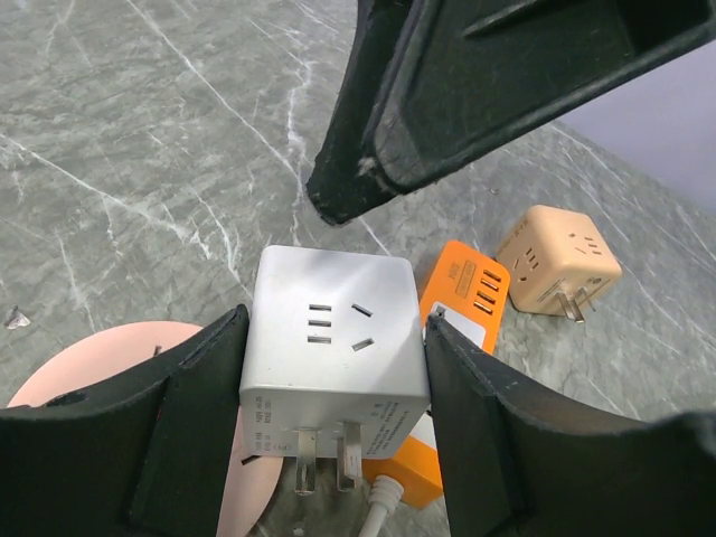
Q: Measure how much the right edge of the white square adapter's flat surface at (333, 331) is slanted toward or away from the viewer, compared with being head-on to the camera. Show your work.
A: Normal (right, down, forward): x=0.15, y=-0.62, z=-0.77
Result: 7 degrees away from the viewer
